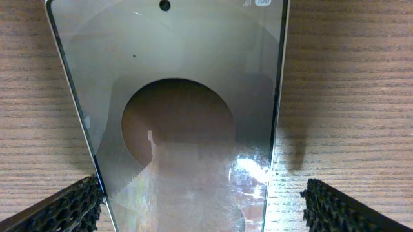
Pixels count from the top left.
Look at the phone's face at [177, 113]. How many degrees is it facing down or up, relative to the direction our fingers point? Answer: up by 2 degrees
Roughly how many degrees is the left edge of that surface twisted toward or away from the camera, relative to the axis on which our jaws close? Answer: toward the camera by 1 degree
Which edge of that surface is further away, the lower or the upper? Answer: the lower edge
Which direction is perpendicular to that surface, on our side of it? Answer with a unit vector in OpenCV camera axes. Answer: x=0.01, y=0.40, z=-0.92
